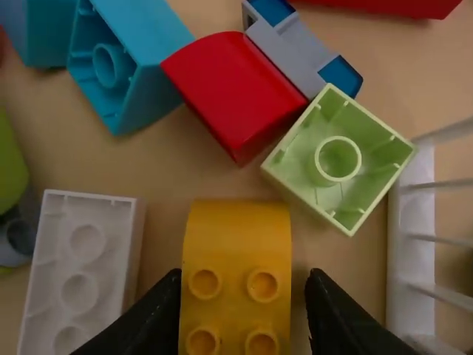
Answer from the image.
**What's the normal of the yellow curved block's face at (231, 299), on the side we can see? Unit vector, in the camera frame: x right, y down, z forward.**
(-0.01, -0.16, -0.99)

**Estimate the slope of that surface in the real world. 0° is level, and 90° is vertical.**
6°

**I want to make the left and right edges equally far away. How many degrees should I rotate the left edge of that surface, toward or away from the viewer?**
turn it 2° toward the viewer

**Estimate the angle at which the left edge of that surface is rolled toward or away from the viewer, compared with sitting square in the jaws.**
1° toward

